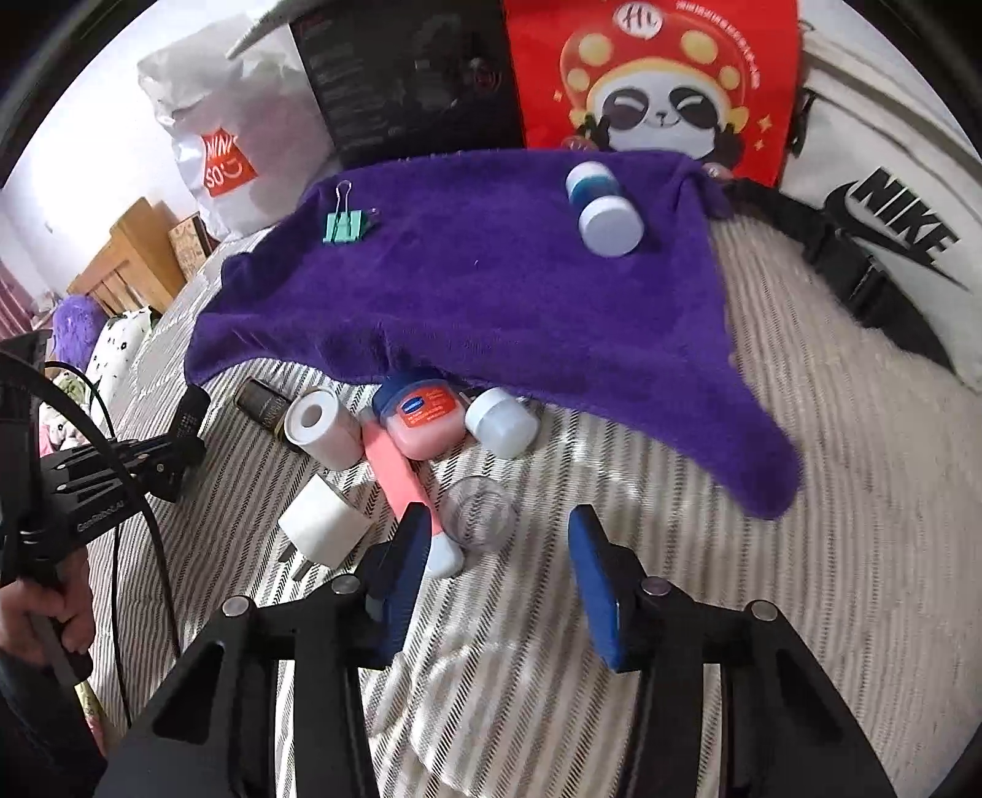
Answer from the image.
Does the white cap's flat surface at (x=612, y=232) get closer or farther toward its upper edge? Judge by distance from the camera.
Closer.
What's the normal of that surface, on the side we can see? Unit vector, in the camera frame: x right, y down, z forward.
[-0.06, 0.79, -0.61]
